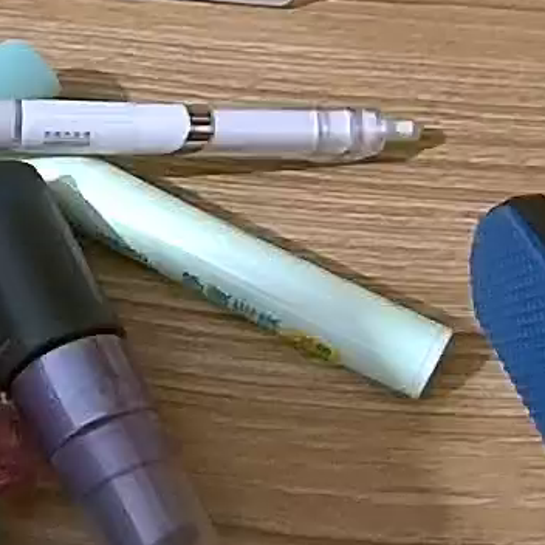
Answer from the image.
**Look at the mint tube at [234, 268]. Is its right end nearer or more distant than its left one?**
Nearer

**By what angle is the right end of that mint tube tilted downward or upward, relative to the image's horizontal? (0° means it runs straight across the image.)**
27° down

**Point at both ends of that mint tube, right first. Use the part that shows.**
[439, 369] and [31, 158]

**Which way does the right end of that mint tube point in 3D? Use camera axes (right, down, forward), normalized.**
(0.87, 0.46, -0.15)

